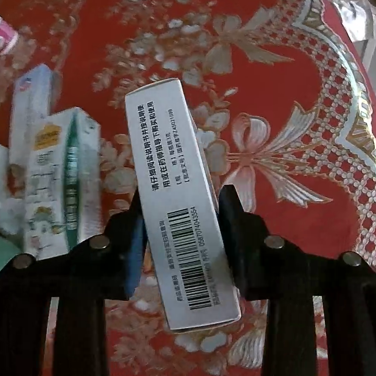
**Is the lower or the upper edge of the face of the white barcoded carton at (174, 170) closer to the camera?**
the lower edge

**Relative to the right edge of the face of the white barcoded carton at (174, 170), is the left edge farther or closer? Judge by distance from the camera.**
farther

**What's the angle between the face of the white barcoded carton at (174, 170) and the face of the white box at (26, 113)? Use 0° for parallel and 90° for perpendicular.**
8 degrees

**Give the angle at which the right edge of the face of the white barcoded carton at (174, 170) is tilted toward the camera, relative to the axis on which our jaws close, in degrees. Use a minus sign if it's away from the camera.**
11

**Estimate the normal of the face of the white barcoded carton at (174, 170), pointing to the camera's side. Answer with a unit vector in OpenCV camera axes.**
x=-0.16, y=-0.17, z=-0.97

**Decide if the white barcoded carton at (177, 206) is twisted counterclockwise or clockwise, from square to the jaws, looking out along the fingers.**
counterclockwise

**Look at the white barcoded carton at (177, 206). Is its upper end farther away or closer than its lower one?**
farther away

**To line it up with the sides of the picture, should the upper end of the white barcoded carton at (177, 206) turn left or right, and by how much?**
turn it 11 degrees right

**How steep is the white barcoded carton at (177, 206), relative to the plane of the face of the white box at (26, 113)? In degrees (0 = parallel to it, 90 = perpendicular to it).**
2 degrees

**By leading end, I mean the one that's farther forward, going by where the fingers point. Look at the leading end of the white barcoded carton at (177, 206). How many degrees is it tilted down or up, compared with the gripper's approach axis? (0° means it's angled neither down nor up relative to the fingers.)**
49 degrees up

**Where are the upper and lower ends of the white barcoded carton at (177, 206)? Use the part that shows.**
(155, 81) and (203, 328)

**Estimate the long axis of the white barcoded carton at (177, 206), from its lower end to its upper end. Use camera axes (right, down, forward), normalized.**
x=-0.20, y=-0.96, z=0.22

